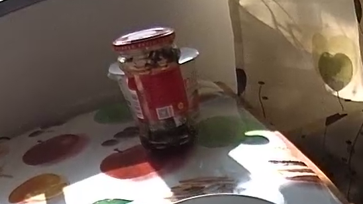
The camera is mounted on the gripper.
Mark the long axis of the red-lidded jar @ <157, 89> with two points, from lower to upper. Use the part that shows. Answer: <171, 149> and <141, 29>
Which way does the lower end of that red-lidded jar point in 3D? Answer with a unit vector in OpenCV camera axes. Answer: (0.18, 0.93, 0.32)
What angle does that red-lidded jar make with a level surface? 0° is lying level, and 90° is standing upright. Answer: 89 degrees
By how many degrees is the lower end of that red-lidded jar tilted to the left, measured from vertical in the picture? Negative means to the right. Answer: -14
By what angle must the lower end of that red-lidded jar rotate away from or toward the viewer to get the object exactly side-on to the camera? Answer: Turn it 17 degrees toward the viewer
